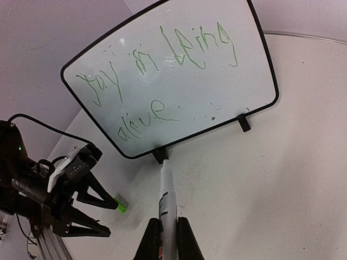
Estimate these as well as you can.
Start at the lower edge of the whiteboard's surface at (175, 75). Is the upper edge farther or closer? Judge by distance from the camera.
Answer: Closer.
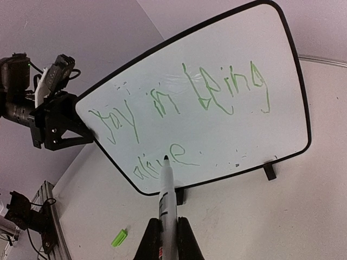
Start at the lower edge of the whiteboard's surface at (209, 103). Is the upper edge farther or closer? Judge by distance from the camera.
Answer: Closer.
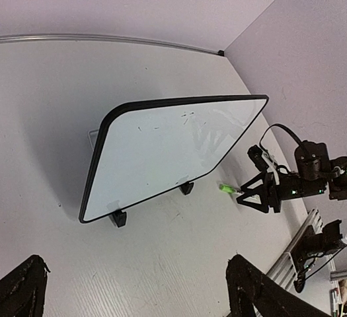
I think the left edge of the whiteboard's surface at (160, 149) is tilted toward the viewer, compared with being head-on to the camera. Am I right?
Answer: Yes.
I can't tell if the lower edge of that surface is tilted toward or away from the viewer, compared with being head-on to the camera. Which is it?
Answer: Away.
